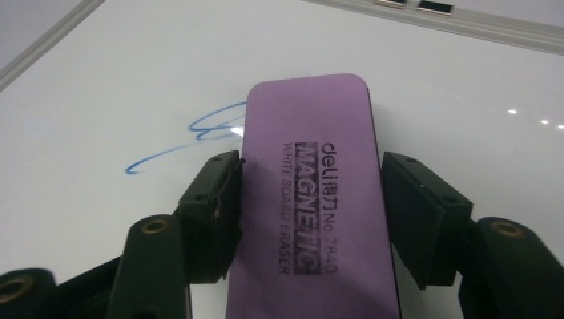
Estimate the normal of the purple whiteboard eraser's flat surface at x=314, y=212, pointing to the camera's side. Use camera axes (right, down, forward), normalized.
(-0.15, -0.41, -0.90)

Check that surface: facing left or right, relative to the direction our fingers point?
left

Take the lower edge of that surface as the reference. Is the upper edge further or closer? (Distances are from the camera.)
further

